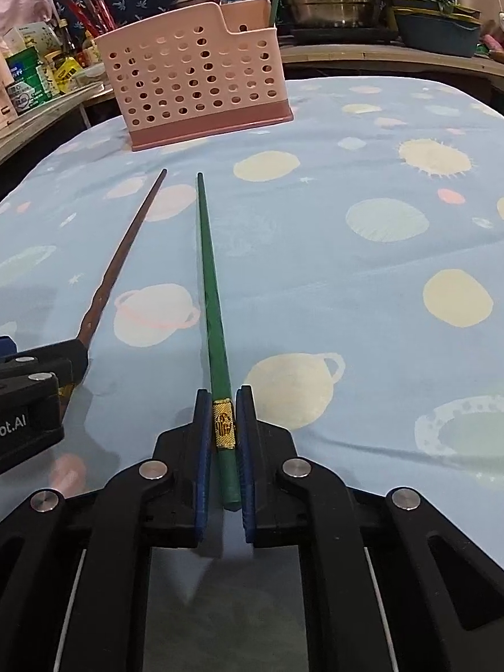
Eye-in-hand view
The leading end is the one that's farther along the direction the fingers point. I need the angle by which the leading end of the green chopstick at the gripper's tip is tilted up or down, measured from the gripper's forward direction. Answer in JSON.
{"direction": "up", "degrees": 29}
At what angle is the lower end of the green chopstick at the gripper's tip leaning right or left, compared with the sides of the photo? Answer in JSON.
{"direction": "right", "degrees": 6}
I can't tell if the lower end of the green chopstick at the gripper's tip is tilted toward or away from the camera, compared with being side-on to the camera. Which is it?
Toward.
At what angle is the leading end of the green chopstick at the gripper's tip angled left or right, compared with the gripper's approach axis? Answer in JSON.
{"direction": "left", "degrees": 6}
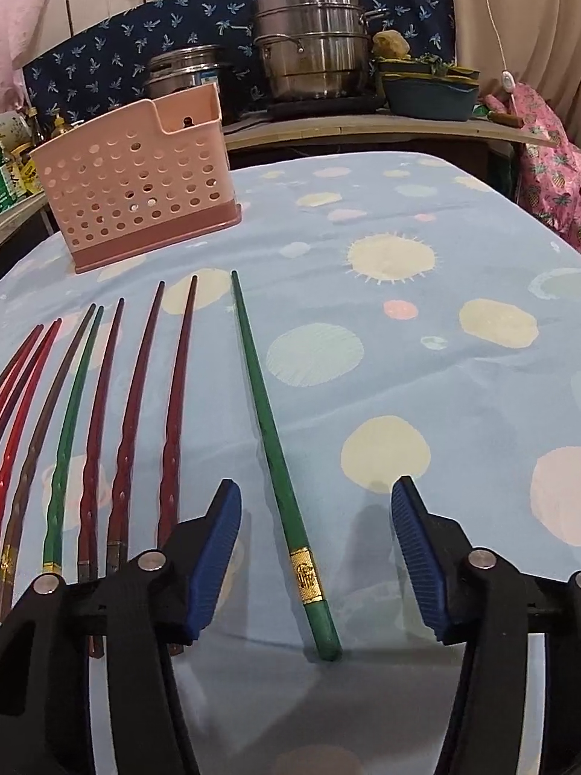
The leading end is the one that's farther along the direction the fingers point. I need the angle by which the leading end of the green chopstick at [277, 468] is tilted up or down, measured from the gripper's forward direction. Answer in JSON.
{"direction": "up", "degrees": 31}
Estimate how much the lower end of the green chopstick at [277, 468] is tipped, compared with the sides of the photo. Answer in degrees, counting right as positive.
14
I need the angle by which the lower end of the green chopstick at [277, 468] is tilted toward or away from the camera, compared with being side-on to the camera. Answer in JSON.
{"direction": "toward", "degrees": 46}
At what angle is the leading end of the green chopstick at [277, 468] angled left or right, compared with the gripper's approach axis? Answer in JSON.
{"direction": "left", "degrees": 18}
